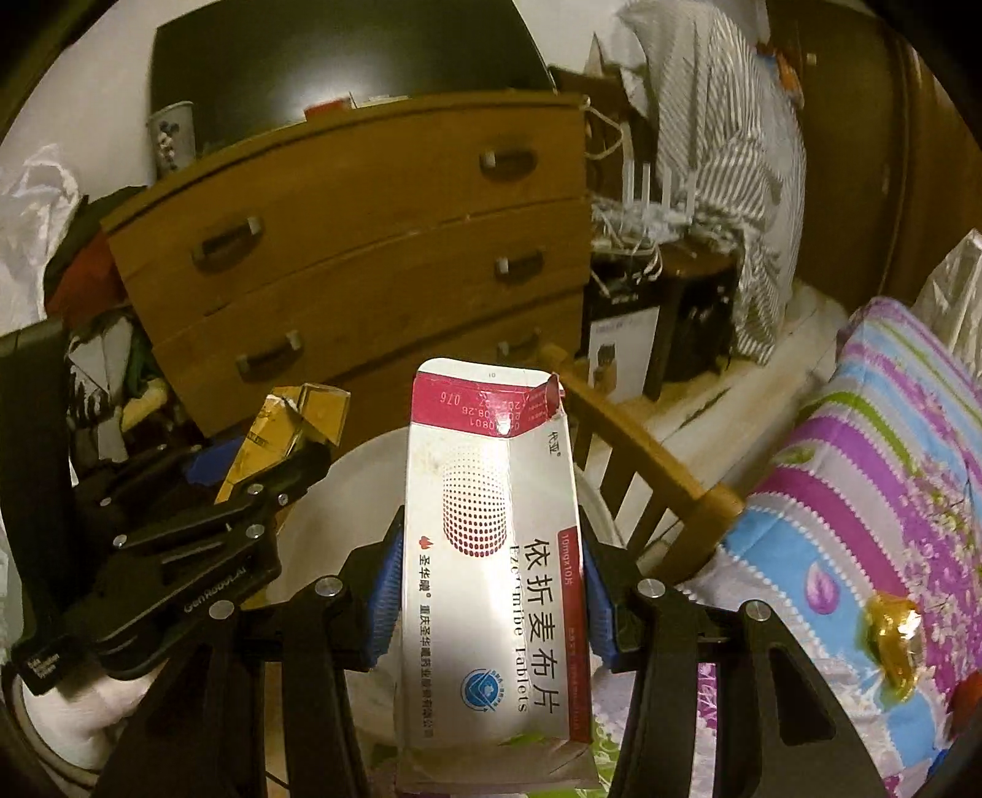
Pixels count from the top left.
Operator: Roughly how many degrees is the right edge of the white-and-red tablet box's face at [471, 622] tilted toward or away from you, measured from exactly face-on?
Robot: 13° away
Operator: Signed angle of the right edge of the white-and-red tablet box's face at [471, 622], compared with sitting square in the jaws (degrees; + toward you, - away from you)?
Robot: -16
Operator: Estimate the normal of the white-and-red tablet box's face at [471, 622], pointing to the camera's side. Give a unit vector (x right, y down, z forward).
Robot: (0.28, -0.57, -0.78)
